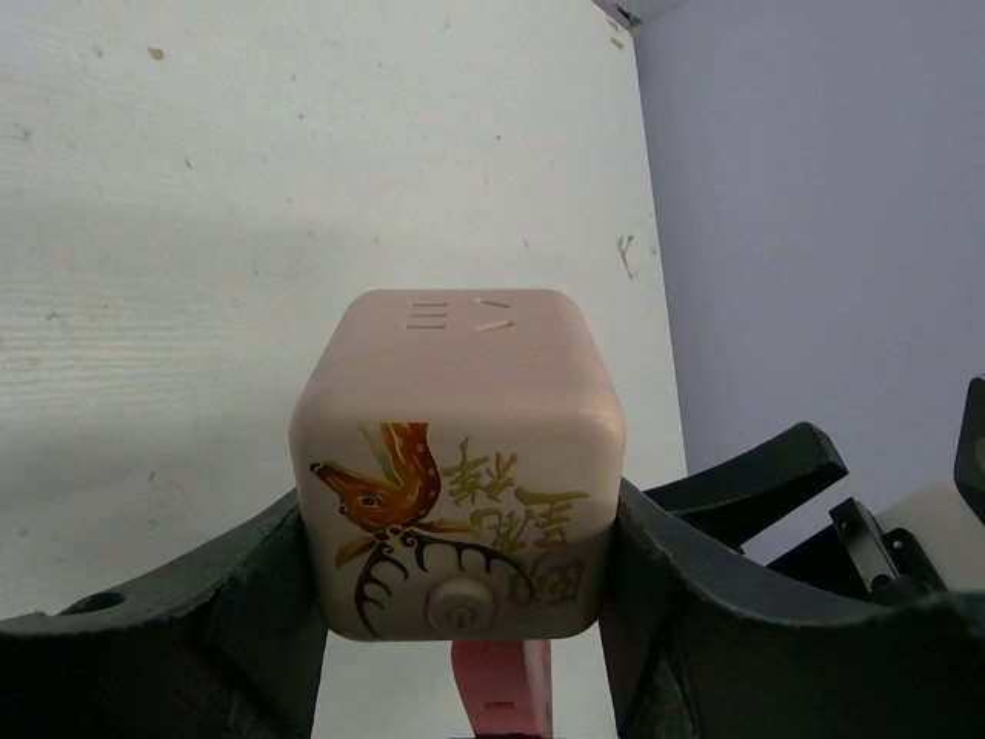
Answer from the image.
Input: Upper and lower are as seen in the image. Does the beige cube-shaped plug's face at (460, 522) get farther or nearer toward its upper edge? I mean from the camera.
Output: nearer
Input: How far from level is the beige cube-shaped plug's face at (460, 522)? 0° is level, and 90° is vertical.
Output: 56 deg
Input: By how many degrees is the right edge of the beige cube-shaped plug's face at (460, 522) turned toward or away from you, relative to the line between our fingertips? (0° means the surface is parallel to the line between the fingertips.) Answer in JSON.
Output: {"direction": "away", "degrees": 2}
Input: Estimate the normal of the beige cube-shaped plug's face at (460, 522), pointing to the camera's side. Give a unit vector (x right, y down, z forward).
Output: (0.03, 0.41, -0.91)
